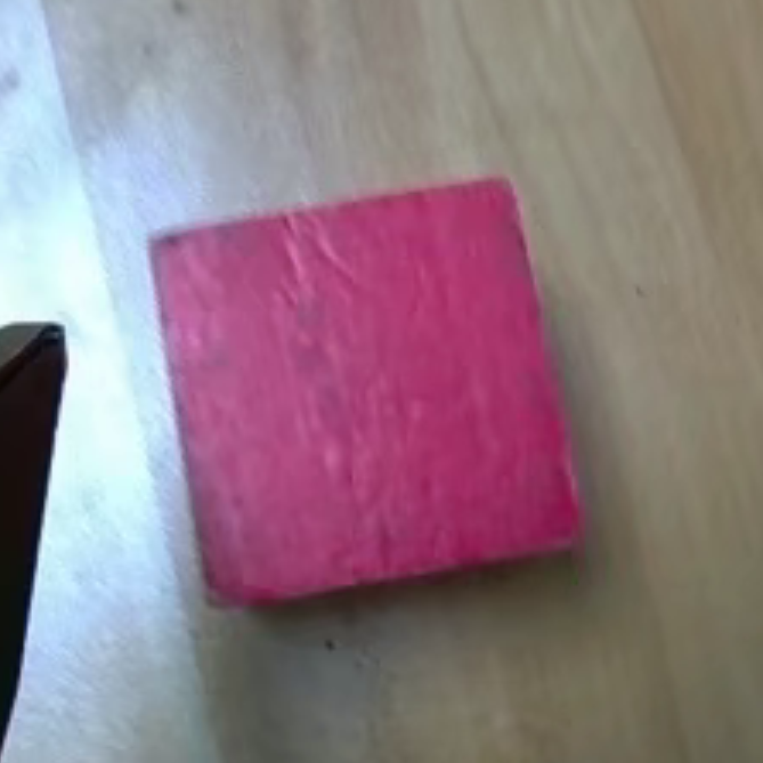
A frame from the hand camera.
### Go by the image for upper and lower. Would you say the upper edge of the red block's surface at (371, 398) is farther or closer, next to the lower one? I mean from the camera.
farther

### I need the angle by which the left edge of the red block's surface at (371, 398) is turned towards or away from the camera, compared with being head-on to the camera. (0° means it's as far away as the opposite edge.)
towards by 1 degree

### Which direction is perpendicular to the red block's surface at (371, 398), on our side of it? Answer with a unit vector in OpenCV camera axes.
(0.02, -0.16, -0.99)

